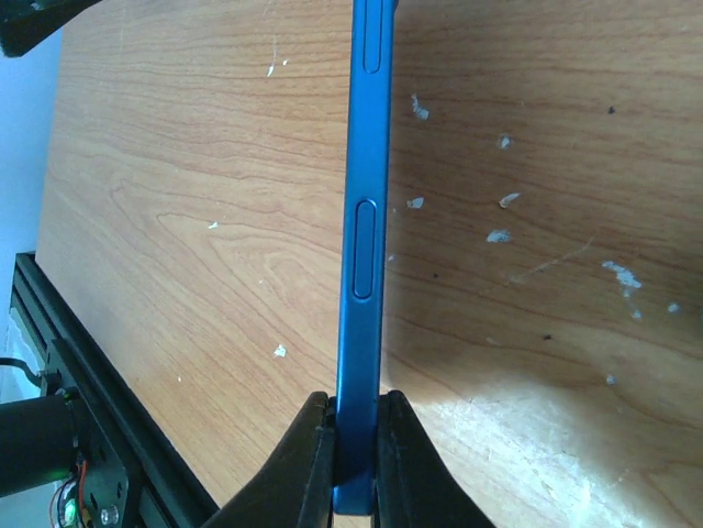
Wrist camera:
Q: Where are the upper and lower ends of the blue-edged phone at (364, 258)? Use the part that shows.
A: (374, 0) and (354, 514)
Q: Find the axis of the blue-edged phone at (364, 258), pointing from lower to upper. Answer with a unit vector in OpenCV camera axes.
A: x=0.04, y=-1.00, z=0.03
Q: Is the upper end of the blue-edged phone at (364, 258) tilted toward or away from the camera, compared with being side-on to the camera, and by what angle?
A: Away by 4°
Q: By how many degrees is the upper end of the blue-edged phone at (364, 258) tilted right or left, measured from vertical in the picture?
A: Right by 2°
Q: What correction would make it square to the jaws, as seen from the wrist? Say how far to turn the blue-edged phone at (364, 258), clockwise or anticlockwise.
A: Turn it anticlockwise by 3°
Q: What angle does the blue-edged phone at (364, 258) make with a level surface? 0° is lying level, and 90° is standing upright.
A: 2°
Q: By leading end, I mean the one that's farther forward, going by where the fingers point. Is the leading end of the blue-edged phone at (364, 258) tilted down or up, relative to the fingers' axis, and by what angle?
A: Up by 60°
